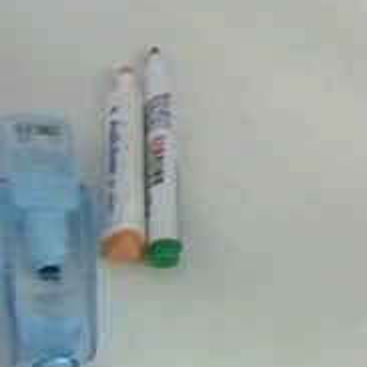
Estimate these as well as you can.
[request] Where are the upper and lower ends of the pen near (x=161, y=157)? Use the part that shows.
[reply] (x=156, y=49) and (x=165, y=266)
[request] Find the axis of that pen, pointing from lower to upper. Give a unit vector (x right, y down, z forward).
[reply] (-0.04, -0.68, 0.73)
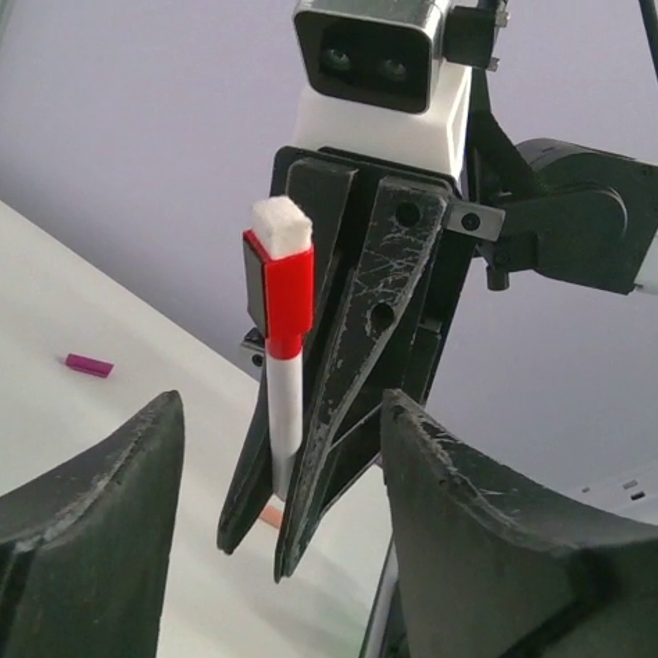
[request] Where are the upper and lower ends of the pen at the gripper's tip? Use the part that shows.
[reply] (x=281, y=196) and (x=287, y=498)
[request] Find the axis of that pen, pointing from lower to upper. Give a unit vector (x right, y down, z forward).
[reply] (0.04, -0.71, -0.70)
